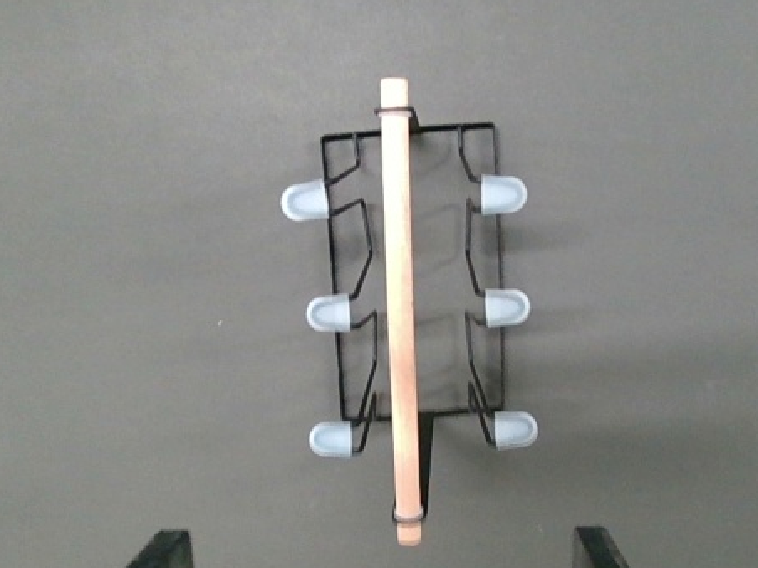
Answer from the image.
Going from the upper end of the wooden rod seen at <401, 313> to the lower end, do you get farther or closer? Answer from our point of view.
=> farther
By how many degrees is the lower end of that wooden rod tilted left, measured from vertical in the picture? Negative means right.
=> -2
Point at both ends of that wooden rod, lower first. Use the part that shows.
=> <409, 545> and <392, 77>
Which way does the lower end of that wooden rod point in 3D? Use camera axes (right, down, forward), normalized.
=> [0.04, 0.99, 0.15]
